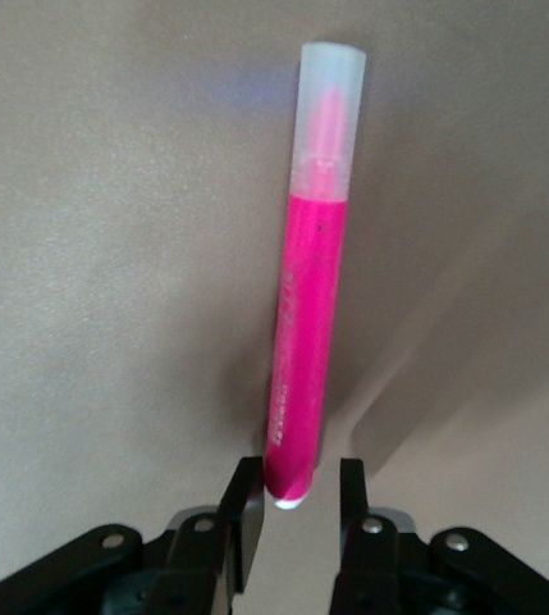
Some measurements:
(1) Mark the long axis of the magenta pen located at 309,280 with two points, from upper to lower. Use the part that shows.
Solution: 334,43 and 285,508
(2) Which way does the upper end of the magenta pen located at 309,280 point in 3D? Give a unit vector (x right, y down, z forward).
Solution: (0.08, -0.95, -0.30)
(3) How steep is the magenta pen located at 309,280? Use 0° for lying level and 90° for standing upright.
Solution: 2°
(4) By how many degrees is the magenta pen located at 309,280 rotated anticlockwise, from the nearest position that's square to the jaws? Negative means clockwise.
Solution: -8
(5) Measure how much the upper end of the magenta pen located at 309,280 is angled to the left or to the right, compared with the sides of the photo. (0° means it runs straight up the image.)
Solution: 6° right
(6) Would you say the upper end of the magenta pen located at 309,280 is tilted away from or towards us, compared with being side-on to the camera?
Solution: towards
